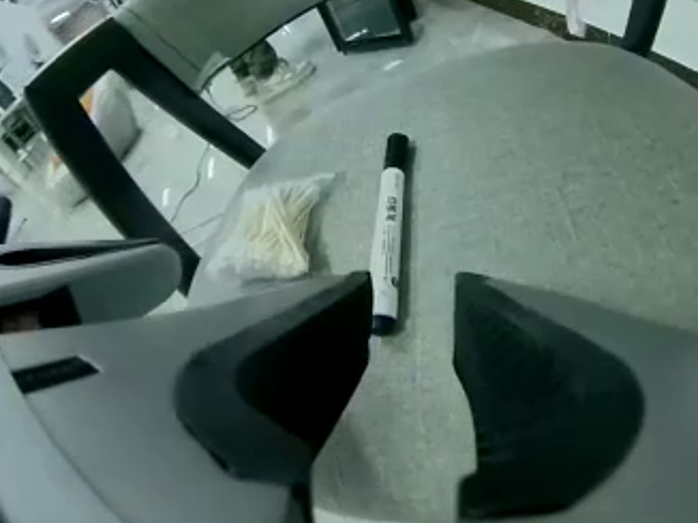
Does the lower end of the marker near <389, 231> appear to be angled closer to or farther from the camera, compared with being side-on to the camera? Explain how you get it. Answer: Ends: lower <381, 335>; upper <397, 133>
Axis, upper to lower (right, down, forward): x=-0.14, y=0.88, z=-0.45
Result: Closer to the camera.
